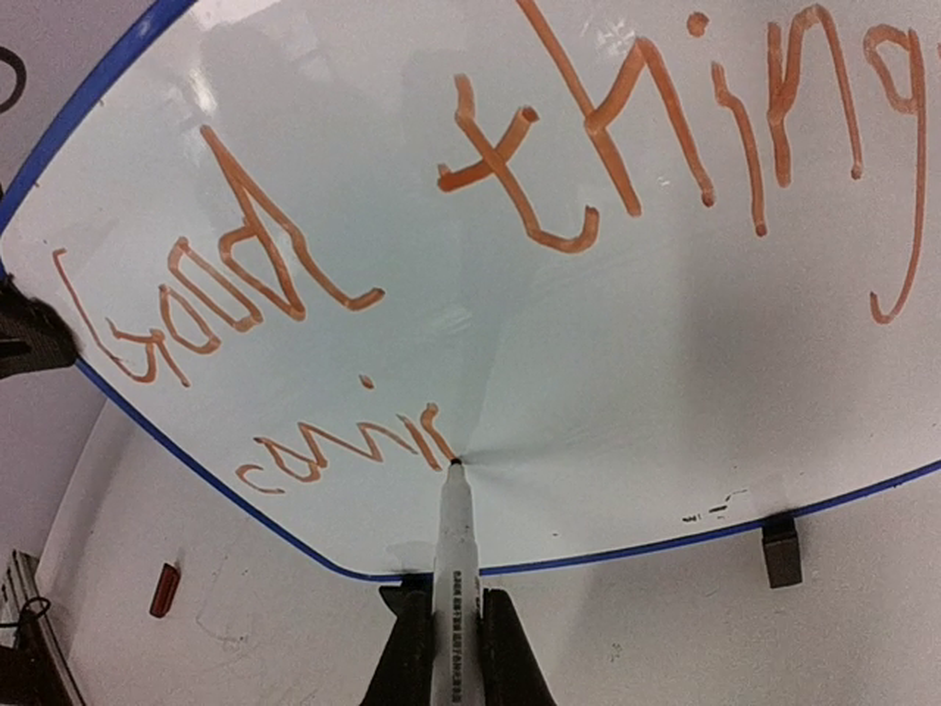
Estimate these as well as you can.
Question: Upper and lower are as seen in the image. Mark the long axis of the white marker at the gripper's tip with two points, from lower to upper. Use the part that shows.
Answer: (452, 705) and (458, 461)

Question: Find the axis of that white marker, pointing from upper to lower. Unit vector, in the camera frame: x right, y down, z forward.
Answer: [0.01, 0.27, -0.96]

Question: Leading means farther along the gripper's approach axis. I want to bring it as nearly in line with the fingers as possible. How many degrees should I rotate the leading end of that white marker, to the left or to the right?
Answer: turn it left by 1°

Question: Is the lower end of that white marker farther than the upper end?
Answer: no

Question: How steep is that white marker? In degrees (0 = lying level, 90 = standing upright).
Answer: 36°

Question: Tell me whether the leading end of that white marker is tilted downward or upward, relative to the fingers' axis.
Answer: down

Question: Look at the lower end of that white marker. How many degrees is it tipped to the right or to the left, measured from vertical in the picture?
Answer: left by 1°

